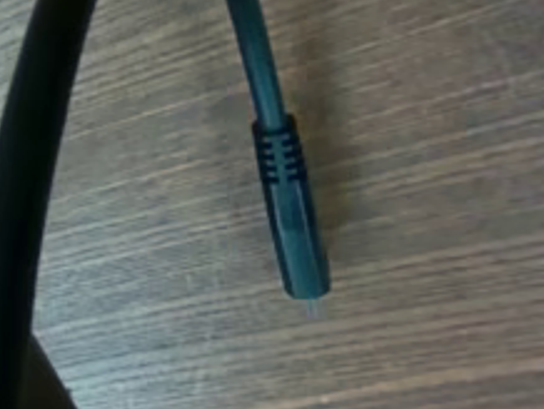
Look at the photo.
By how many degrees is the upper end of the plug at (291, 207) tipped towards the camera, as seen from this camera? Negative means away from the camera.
28
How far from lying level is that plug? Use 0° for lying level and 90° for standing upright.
2°
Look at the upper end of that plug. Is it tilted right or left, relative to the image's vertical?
Left
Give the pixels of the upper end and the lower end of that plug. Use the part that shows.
(272, 118) and (310, 300)
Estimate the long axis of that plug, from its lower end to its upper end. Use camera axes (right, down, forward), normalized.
x=-0.16, y=-0.87, z=-0.46
